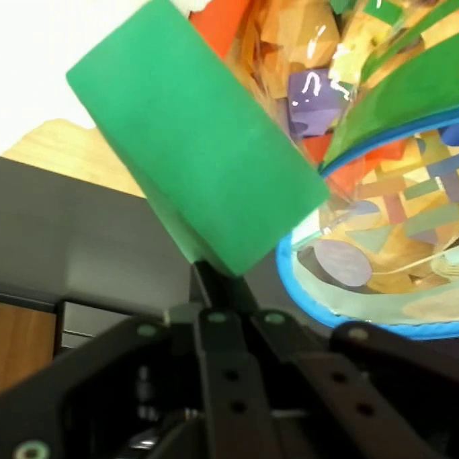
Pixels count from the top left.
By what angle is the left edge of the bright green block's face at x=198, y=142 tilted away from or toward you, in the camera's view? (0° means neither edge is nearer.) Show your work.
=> Normal (right, down, forward): (0.14, 0.02, -0.99)
Result: toward by 5°
